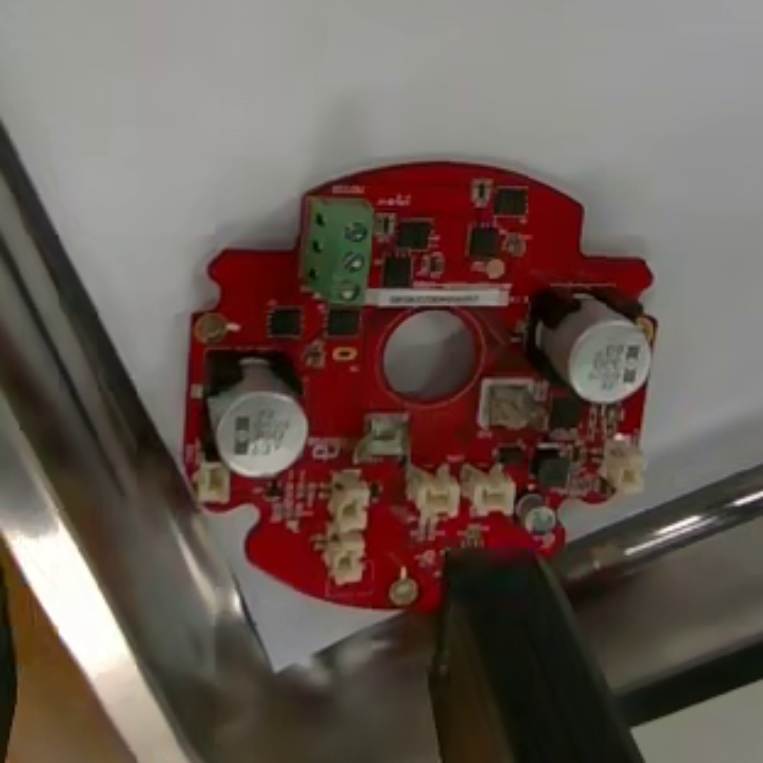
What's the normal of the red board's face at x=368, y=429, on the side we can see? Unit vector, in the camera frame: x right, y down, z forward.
x=0.28, y=0.40, z=-0.87
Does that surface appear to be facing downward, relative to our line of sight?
yes
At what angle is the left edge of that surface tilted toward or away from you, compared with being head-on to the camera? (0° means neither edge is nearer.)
17 degrees toward me
